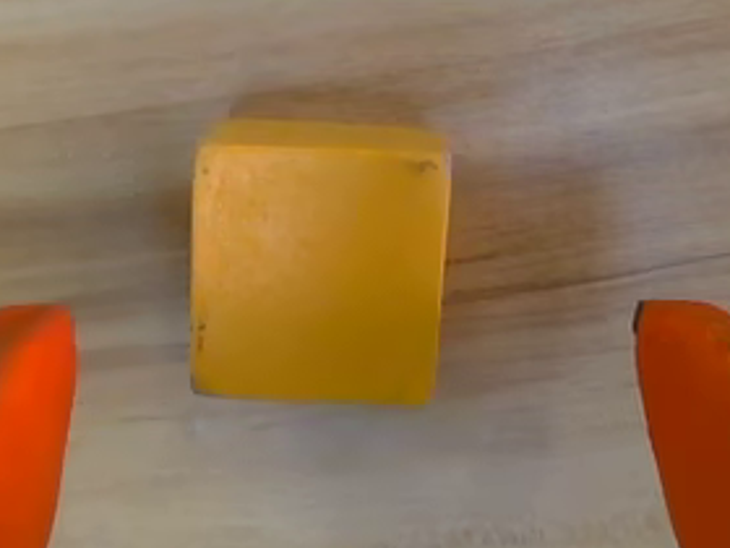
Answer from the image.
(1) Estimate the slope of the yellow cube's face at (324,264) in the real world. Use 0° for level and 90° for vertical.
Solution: 1°.
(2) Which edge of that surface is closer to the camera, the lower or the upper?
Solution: The upper edge.
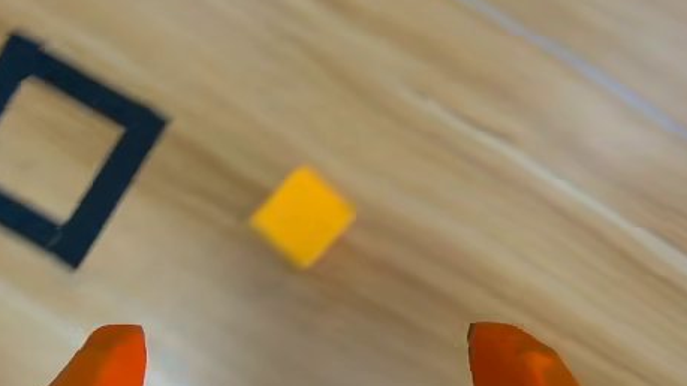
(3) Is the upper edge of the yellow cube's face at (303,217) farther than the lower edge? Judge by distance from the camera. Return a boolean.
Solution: True
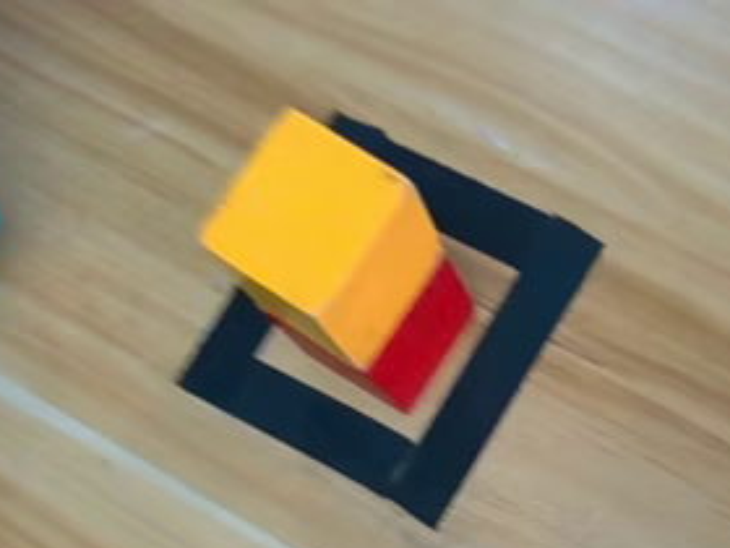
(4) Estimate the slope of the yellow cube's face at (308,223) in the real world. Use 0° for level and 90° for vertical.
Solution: 3°.
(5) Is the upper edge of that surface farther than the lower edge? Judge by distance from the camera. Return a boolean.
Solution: True
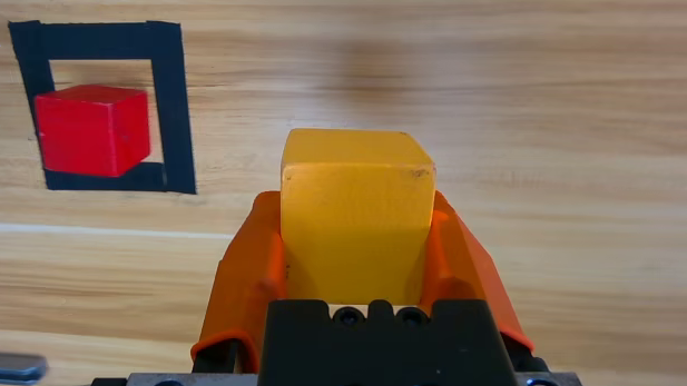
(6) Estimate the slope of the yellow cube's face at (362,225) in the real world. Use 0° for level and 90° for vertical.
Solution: 7°.
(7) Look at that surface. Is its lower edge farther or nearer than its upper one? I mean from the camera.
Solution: Farther.
